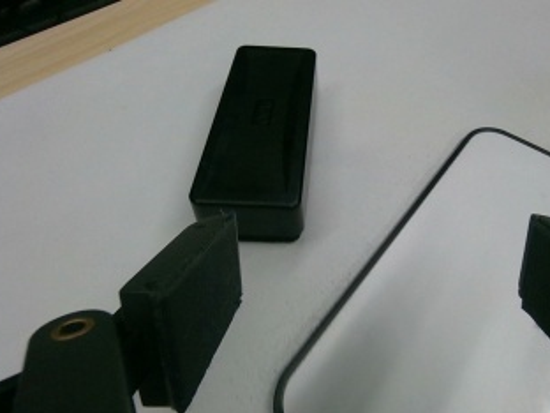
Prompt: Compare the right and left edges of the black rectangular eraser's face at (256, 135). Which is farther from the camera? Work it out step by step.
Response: Normal (right, down, forward): [-0.11, -0.58, -0.81]
Result: Left

